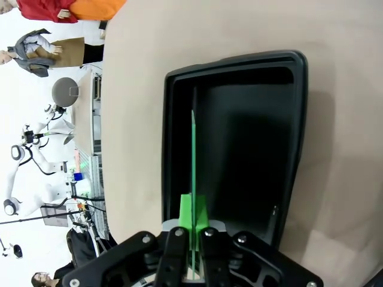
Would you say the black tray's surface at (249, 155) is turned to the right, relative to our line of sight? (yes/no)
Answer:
no
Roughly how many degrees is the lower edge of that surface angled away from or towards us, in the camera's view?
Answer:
7° away
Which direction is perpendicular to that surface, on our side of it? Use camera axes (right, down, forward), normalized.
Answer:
[-0.80, 0.06, -0.60]
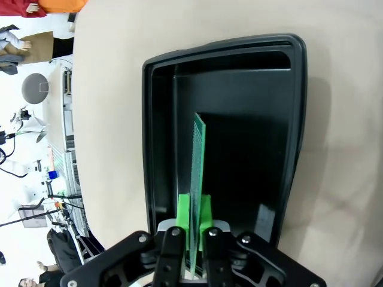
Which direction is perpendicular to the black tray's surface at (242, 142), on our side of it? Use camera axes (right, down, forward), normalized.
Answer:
[-0.70, 0.13, -0.70]
